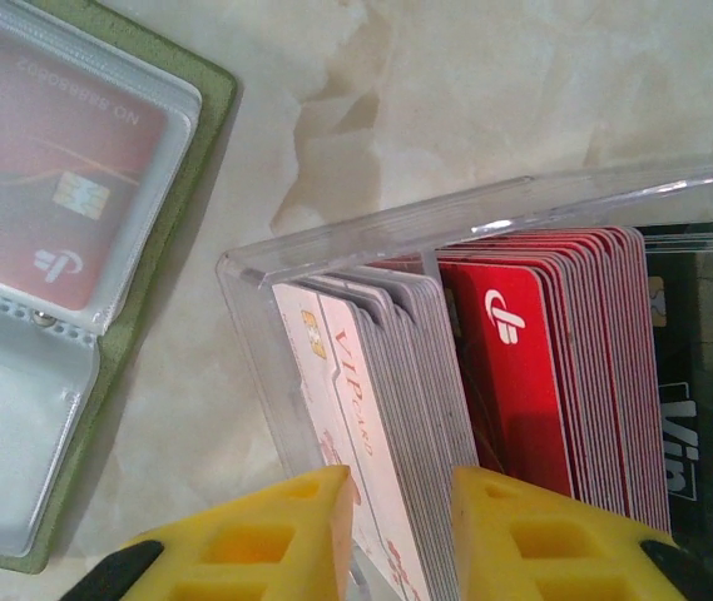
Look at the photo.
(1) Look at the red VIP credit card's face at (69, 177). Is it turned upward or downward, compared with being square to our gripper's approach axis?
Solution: up
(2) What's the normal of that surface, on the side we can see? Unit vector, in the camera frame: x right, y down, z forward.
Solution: x=0.13, y=0.15, z=-0.98
